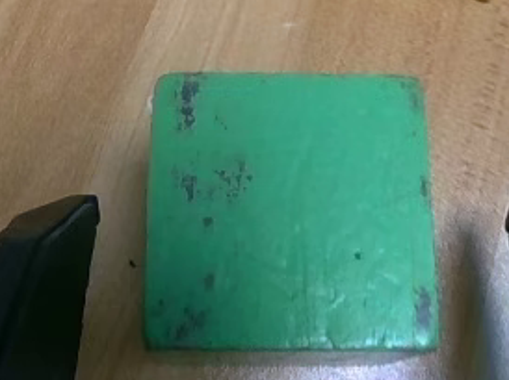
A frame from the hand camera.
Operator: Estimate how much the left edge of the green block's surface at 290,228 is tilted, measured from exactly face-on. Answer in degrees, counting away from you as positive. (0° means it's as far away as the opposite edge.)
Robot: -2
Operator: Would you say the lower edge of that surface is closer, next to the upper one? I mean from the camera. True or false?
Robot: True
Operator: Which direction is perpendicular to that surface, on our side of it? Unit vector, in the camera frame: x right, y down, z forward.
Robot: (-0.01, -0.27, -0.96)
